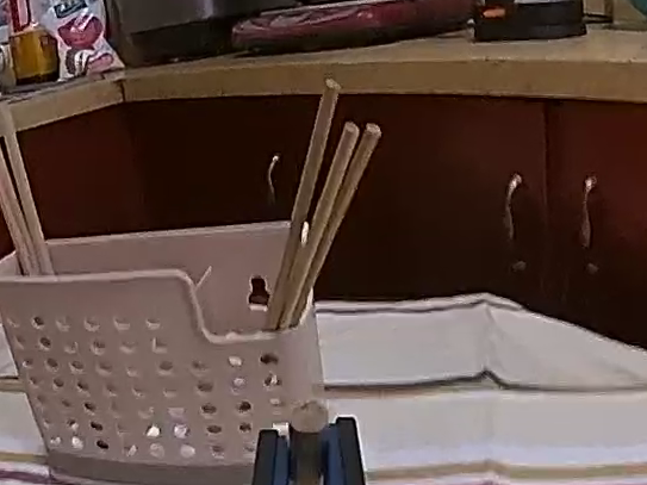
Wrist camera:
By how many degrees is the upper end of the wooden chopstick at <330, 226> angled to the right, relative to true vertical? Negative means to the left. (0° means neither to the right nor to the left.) 25
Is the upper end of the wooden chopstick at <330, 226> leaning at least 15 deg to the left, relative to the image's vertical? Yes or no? no
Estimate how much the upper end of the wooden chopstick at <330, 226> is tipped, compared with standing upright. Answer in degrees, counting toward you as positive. 26
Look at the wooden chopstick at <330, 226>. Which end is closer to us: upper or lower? upper
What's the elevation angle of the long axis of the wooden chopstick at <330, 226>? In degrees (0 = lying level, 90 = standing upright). 56 deg
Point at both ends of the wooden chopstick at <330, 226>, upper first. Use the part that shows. <374, 123> and <285, 329>
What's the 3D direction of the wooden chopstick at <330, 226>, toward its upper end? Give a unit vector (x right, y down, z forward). x=0.30, y=-0.69, z=-0.66
